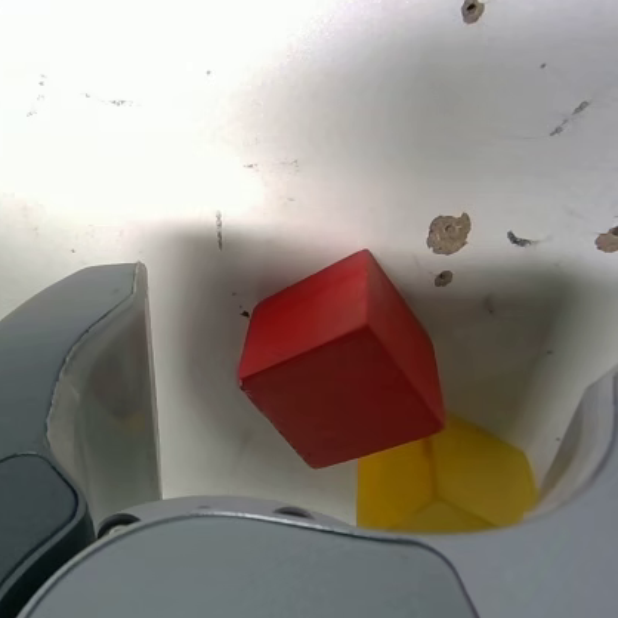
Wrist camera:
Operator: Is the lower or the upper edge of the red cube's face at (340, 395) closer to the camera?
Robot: upper
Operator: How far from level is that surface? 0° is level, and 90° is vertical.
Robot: 2 degrees
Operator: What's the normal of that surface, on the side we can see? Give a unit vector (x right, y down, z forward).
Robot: x=-0.03, y=0.57, z=-0.82
